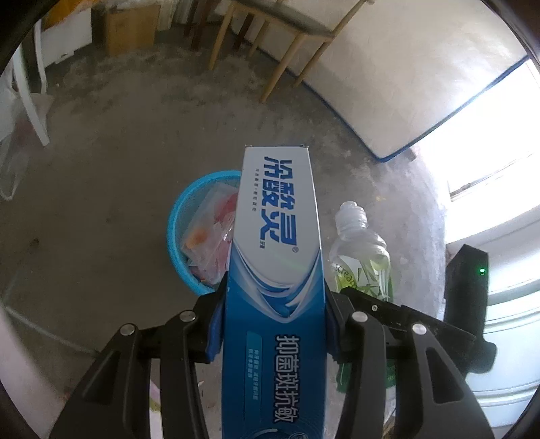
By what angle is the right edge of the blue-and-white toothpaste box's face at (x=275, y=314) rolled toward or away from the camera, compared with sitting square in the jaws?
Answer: 0°
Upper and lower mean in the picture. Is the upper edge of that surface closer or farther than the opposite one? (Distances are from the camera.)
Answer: farther
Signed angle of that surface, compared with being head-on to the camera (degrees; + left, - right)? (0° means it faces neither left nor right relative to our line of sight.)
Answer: -2
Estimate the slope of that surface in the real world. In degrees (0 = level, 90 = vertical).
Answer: 28°
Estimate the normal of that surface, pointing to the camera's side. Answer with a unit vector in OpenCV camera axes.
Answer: [0.02, -0.61, -0.79]
